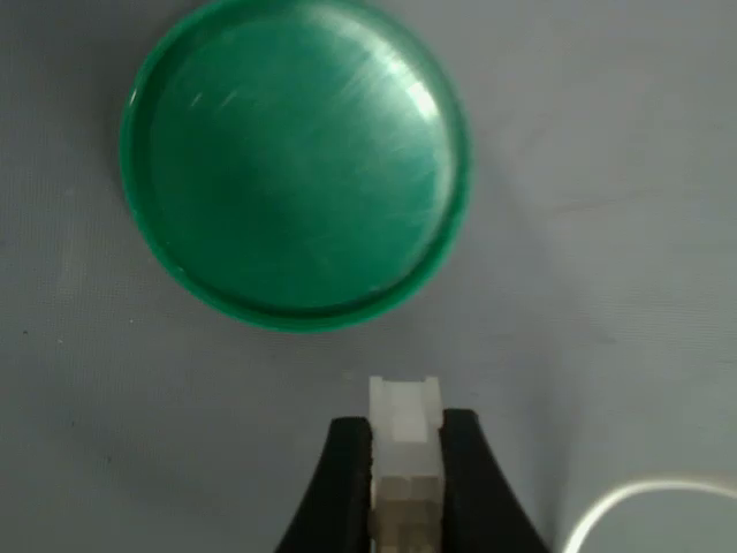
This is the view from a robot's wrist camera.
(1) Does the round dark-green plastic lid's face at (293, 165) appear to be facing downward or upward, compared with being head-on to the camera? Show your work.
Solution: Normal (right, down, forward): [0.01, 0.36, -0.93]
Result: Downward.
